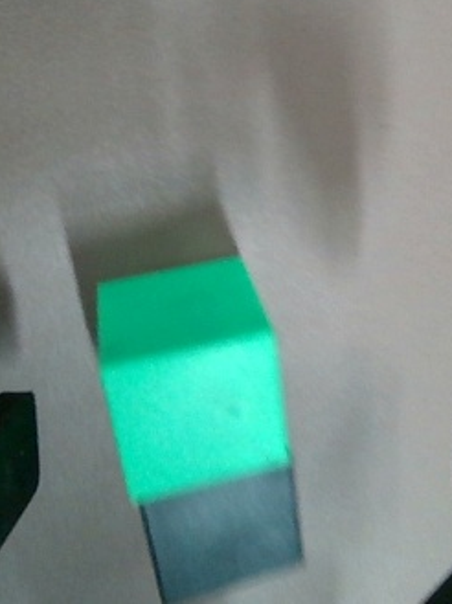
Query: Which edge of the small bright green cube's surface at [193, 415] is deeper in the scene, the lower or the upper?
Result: The lower edge.
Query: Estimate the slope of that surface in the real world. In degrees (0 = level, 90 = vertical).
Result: 5 degrees.
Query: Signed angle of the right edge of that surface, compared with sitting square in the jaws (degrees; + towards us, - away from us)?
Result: -15
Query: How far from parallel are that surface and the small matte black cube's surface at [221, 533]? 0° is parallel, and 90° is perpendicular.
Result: 3 degrees.
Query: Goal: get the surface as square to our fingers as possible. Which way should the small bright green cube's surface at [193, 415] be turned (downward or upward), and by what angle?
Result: Turn it 11 degrees upward.
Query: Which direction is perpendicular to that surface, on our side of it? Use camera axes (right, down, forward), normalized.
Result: x=0.18, y=0.43, z=-0.88
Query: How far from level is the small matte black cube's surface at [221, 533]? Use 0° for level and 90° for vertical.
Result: 2 degrees.
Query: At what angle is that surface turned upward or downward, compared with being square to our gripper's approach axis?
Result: 14 degrees downward.
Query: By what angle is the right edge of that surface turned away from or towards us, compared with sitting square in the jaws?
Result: 17 degrees away from us.
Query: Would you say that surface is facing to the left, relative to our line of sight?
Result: No.
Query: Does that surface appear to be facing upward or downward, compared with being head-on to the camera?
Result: Downward.
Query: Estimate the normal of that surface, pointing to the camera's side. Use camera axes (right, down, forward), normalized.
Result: x=0.21, y=0.47, z=-0.86
